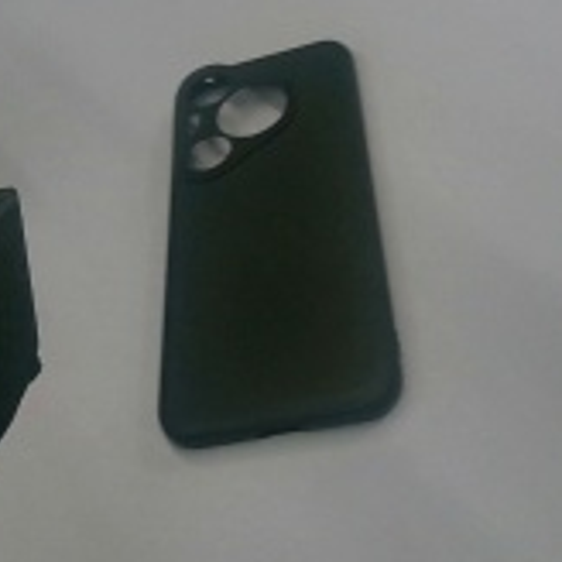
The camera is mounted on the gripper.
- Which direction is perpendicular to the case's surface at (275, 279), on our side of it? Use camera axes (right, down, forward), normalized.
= x=-0.29, y=-0.51, z=-0.81
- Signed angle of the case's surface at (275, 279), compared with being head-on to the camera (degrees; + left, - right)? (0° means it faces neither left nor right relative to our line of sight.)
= 20
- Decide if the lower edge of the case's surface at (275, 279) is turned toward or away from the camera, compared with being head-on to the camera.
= toward
